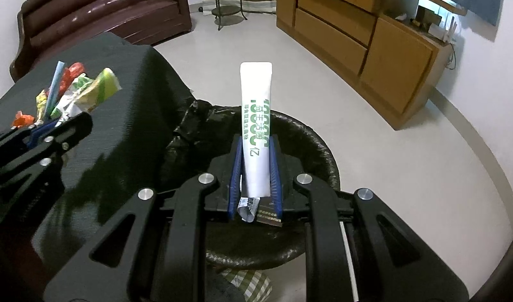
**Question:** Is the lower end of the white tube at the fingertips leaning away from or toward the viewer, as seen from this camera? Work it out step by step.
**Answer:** Ends: lower x=256, y=197; upper x=256, y=62
Axis, upper to lower (right, down, forward): (0.00, 1.00, -0.07)
Result: toward

